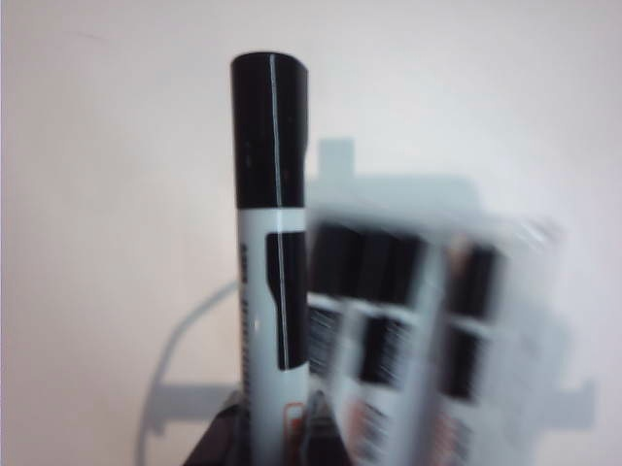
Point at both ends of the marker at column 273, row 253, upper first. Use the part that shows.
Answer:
column 266, row 52 and column 279, row 464
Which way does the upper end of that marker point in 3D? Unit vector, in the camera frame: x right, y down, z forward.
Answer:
(-0.03, -1.00, 0.02)
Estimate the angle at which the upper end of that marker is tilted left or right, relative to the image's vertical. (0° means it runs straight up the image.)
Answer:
2° left
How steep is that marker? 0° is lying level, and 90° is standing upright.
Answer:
5°
